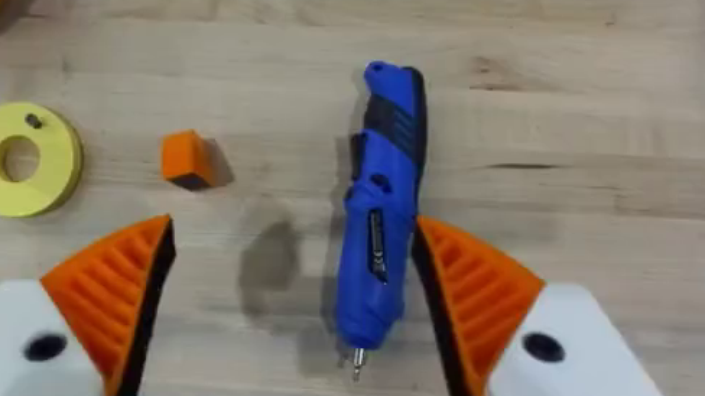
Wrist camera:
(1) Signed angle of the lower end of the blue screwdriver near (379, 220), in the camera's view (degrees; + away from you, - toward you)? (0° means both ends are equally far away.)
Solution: -5
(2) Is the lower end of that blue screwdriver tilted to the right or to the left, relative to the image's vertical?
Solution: left
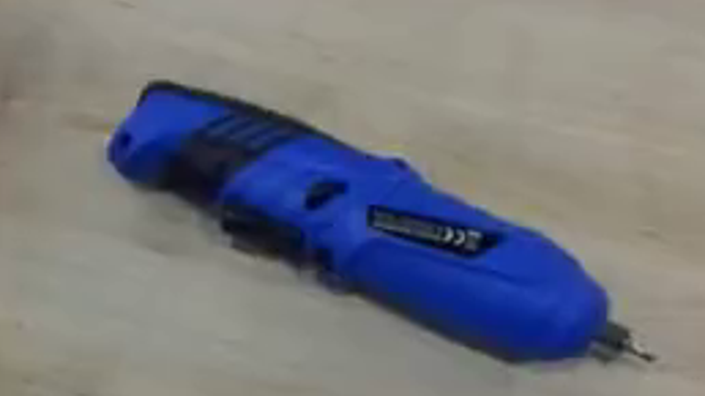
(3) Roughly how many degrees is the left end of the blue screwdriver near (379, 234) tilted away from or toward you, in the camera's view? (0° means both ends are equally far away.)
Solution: 5° away
